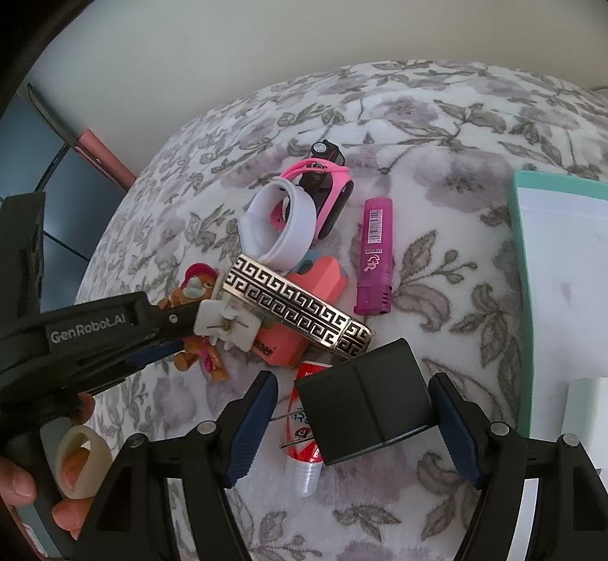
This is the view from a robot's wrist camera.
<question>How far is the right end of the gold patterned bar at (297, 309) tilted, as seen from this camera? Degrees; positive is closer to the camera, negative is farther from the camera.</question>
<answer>5</answer>
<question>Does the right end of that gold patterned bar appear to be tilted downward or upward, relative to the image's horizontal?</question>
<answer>Down.</answer>
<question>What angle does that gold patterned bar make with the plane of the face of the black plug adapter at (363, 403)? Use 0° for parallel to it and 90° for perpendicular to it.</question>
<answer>15°.</answer>
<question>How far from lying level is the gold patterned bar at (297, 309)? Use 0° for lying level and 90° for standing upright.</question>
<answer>31°.</answer>
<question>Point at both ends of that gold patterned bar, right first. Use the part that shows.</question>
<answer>(366, 350) and (230, 267)</answer>
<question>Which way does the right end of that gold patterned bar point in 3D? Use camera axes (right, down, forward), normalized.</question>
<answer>x=0.85, y=0.52, z=-0.11</answer>
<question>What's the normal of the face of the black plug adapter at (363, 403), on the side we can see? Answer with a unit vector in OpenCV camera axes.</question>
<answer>x=-0.15, y=-0.45, z=-0.88</answer>
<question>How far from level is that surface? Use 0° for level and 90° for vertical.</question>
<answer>19°.</answer>
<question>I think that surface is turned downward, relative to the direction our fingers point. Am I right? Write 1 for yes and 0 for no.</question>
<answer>0</answer>
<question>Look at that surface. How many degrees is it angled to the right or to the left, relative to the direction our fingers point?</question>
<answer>0°.</answer>
